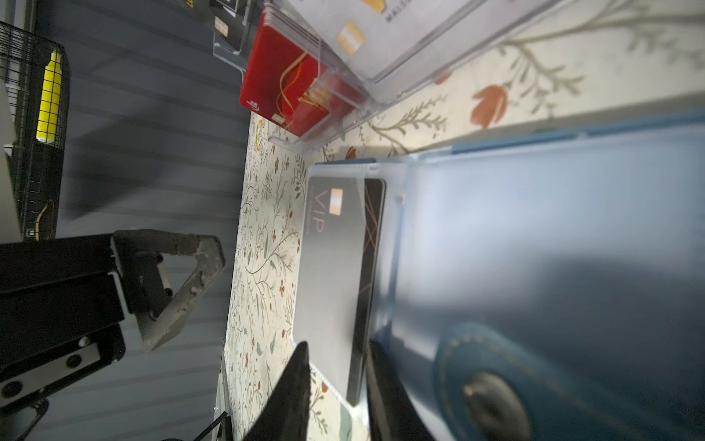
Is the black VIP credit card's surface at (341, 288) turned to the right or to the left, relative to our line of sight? left
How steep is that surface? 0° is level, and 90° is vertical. 10°
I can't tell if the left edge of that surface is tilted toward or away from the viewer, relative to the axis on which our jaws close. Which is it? away
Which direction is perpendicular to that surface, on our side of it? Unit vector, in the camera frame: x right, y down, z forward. (-0.75, -0.07, -0.66)
